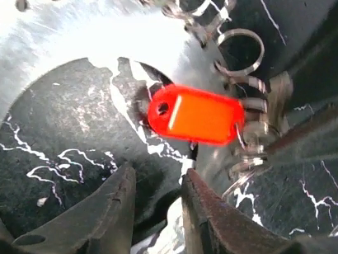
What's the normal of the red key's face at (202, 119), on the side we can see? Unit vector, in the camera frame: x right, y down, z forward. [0.50, 0.29, -0.82]
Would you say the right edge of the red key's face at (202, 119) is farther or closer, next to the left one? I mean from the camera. farther
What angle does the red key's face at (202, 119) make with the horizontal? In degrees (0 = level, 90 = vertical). 10°
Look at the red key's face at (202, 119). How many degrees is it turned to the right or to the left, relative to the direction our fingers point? 32° to the right
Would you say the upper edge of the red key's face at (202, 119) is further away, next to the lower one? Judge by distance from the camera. no
